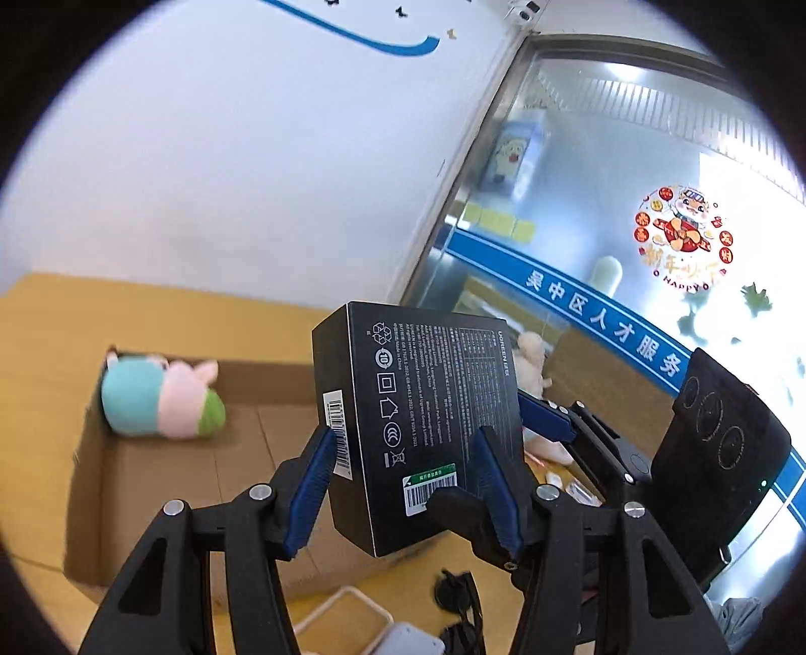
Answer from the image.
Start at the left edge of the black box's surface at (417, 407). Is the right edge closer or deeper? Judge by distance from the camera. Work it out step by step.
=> Normal (right, down, forward): x=0.55, y=-0.26, z=-0.79
Result: Deeper
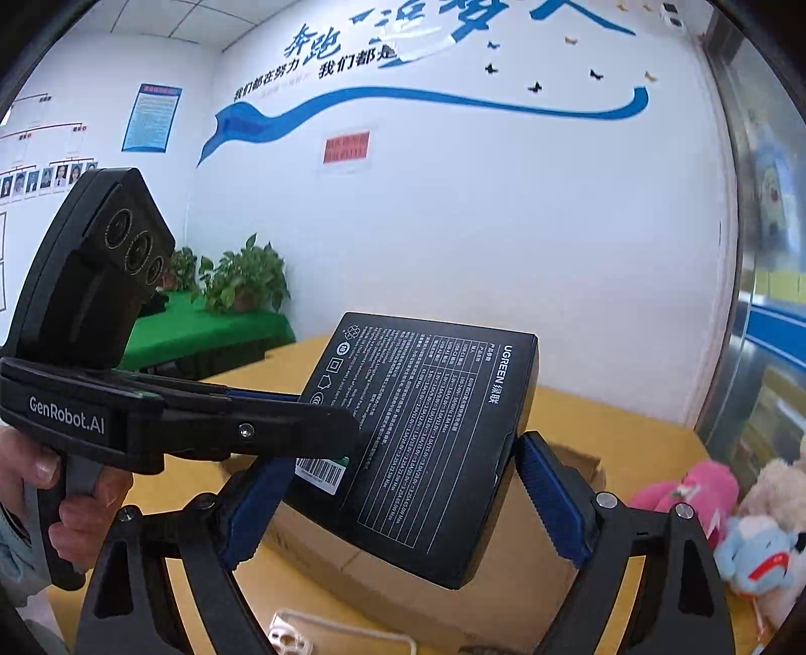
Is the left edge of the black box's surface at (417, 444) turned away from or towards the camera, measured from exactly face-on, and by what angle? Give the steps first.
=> Normal (right, down, forward): x=-0.32, y=-0.54, z=-0.78
Result: 16 deg away from the camera
